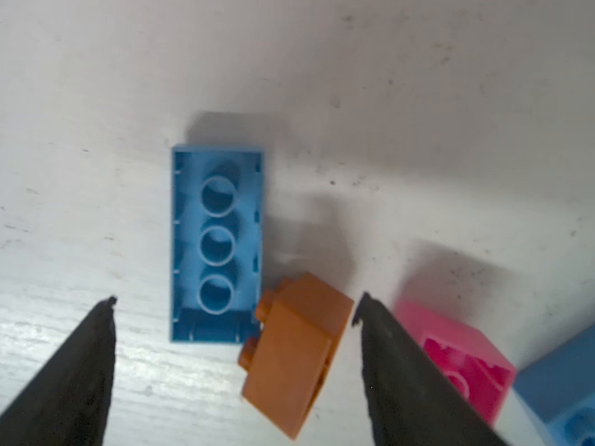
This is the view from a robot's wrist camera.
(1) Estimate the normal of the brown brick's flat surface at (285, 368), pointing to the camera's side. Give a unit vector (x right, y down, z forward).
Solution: (-0.17, 0.23, -0.96)
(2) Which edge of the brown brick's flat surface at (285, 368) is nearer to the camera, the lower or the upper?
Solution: the upper edge
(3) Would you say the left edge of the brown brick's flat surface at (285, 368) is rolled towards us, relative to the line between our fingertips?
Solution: no
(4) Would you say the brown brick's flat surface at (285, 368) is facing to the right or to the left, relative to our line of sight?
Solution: to the left
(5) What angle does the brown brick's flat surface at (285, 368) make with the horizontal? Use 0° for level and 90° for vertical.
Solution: 18 degrees
